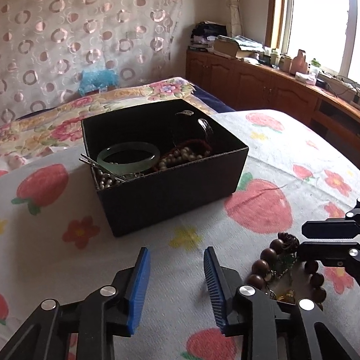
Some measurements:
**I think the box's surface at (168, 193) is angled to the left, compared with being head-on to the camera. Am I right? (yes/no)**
no

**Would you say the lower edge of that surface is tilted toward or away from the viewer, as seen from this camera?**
away from the viewer

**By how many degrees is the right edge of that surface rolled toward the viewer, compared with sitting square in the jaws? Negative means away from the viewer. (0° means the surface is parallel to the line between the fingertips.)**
-27

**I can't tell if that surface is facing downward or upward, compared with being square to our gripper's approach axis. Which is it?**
downward

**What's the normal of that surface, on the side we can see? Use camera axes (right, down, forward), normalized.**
x=0.46, y=0.61, z=-0.64

